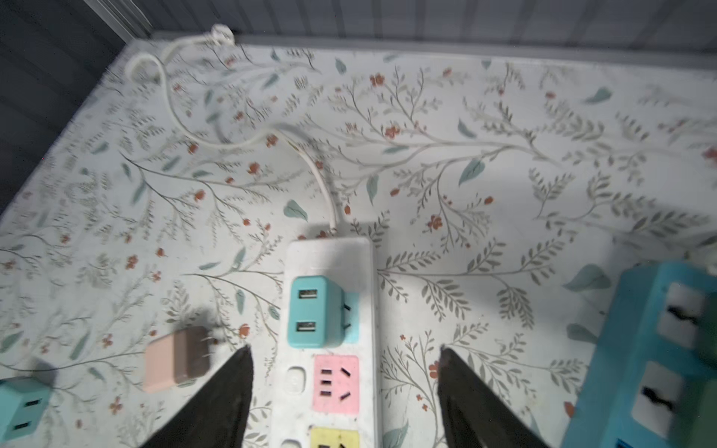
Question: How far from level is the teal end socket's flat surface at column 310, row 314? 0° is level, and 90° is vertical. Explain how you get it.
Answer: Normal (right, down, forward): (-0.18, -0.36, -0.91)
Up: (-0.17, -0.33, -0.93)
Result: 2°.

